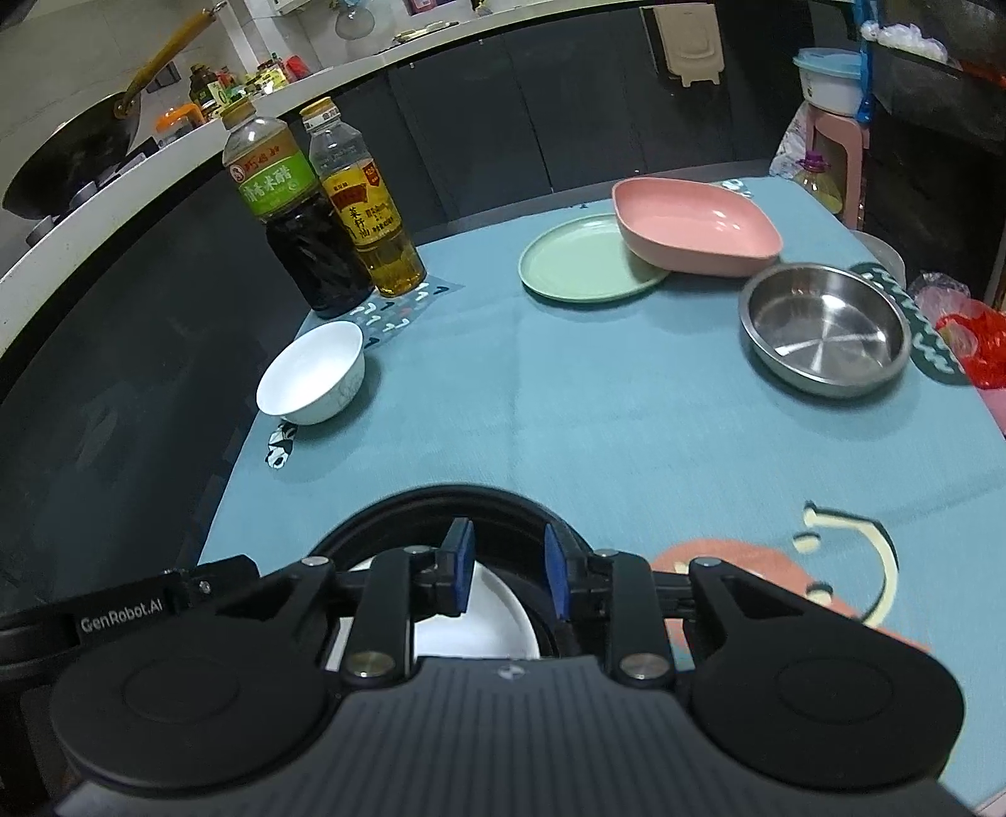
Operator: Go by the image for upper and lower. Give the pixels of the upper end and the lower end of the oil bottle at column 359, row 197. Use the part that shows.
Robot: column 312, row 103 and column 408, row 292
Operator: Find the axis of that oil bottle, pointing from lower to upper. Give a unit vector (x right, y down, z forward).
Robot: x=-0.31, y=-0.67, z=-0.68
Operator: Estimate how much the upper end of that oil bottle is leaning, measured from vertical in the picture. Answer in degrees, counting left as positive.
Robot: 27
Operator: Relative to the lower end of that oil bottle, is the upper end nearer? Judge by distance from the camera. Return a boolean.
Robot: true
